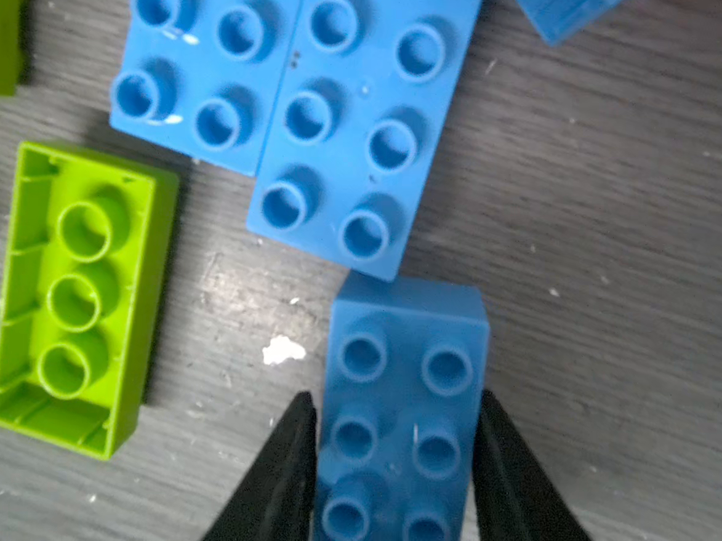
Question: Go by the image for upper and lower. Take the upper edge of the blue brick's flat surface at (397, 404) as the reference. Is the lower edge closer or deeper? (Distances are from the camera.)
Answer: Deeper.

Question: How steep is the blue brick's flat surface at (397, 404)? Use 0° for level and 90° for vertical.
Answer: 4 degrees.

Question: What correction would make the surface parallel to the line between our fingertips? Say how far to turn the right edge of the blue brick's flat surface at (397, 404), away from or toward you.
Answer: Turn it away from me by 3 degrees.

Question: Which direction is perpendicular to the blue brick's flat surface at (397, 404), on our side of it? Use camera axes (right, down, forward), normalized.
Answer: [-0.12, 0.26, -0.96]

